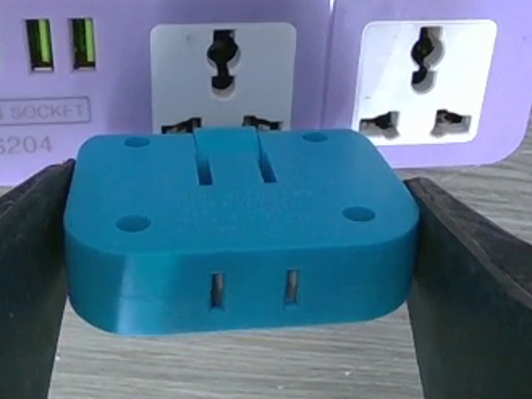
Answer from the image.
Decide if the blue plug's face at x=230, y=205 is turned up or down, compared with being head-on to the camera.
up
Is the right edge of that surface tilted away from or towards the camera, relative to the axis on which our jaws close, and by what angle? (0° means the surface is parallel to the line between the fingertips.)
2° away
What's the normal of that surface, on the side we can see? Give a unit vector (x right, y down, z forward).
x=0.04, y=-0.84, z=-0.54
